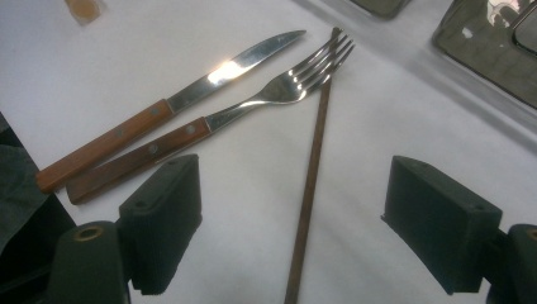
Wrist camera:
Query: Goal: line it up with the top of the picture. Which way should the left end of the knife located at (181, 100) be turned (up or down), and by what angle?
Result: turn it up by 31°
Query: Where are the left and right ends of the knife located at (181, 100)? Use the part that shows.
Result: (37, 186) and (303, 28)
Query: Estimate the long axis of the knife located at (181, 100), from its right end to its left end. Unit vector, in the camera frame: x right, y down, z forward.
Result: [-0.83, 0.54, -0.12]
